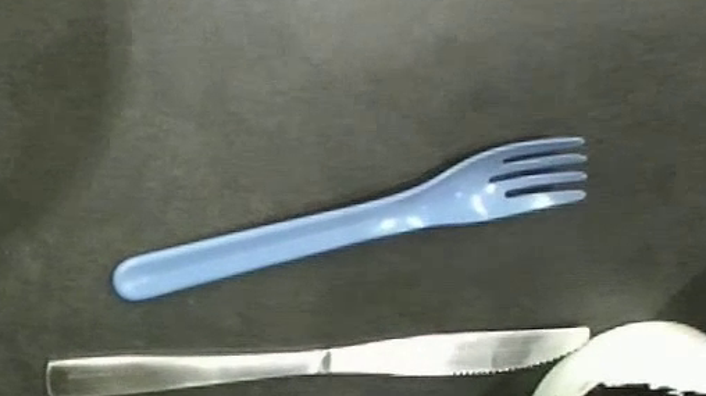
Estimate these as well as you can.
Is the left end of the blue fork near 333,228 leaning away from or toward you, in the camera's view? toward me
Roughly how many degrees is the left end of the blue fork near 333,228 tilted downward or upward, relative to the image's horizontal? downward by 15°
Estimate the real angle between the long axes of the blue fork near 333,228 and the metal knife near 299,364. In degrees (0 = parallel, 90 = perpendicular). 12°
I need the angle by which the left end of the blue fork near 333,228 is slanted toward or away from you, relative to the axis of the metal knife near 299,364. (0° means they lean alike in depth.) away from me by 5°
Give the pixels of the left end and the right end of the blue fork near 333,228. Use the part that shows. 114,286 and 586,160
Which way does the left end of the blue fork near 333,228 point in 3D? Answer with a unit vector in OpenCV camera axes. [-0.95, 0.23, -0.19]
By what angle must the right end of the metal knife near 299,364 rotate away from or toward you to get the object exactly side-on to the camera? turn it toward me by 13°
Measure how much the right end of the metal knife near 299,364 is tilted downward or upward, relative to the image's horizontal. upward by 4°
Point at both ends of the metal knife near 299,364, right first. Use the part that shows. 588,344 and 47,380
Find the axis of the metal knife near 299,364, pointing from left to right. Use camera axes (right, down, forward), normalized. [0.96, -0.04, 0.27]
